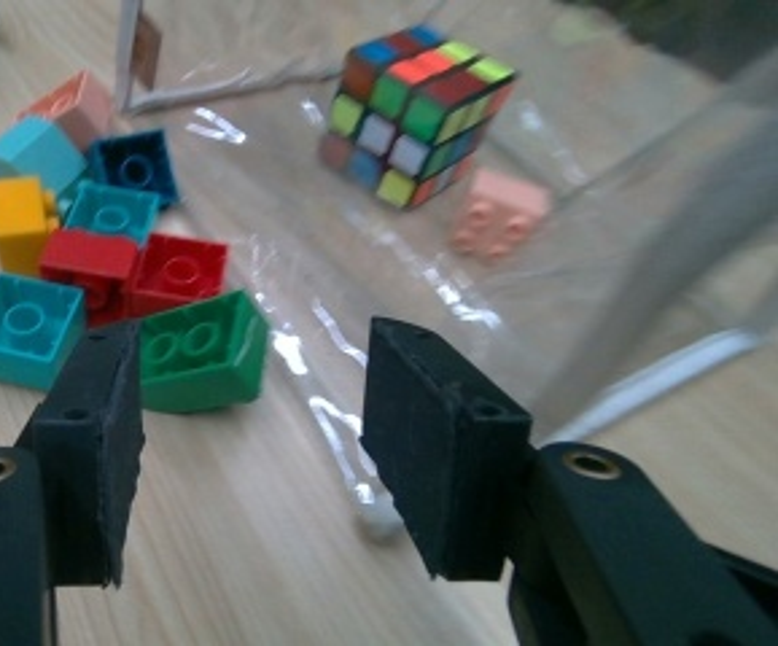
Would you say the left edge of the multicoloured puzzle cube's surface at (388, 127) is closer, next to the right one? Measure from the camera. no
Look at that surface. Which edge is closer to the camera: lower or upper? upper
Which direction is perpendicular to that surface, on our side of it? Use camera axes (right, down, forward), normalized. [-0.55, 0.47, -0.69]
